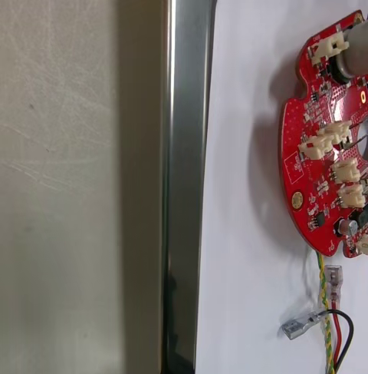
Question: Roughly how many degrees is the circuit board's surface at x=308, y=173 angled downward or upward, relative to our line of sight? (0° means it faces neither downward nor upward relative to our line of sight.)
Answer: upward by 1 deg

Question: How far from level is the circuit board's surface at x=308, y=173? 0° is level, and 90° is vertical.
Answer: 5 deg

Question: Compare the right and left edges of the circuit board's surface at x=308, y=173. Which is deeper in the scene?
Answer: the right edge

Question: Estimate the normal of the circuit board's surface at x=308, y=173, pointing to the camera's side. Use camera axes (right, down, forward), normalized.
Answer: [0.43, 0.00, -0.90]

